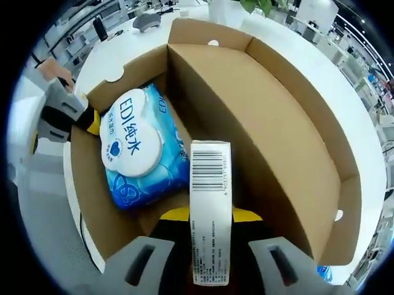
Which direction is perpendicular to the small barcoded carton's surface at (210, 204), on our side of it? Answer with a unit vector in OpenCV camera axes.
(-0.06, -0.30, -0.95)
